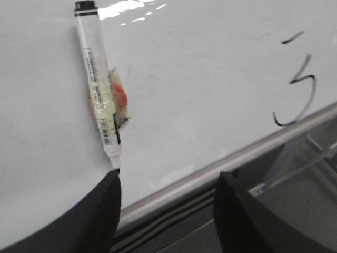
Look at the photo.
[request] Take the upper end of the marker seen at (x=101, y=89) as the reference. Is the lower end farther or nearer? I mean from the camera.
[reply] farther
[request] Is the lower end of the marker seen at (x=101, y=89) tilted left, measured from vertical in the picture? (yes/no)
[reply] no
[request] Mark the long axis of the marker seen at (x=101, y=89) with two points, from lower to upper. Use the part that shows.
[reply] (x=115, y=170) and (x=84, y=0)
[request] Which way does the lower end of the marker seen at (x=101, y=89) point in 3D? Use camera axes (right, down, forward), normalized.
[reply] x=0.07, y=0.90, z=0.44
